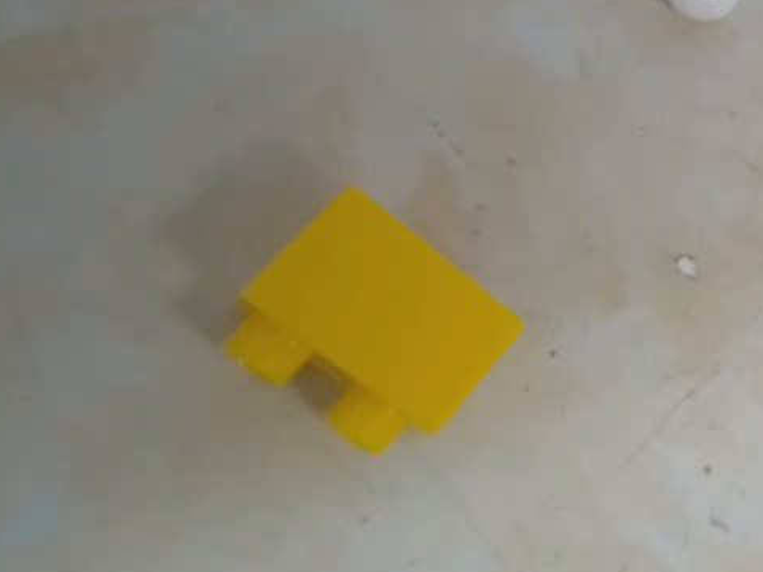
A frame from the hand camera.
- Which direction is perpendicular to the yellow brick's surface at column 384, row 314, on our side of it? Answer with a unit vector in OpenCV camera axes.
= [0.10, -0.07, -0.99]
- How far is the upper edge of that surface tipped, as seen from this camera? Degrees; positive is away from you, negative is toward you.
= 3
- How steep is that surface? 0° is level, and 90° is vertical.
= 5 degrees
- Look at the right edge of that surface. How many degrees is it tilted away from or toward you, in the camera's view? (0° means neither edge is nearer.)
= away by 6 degrees
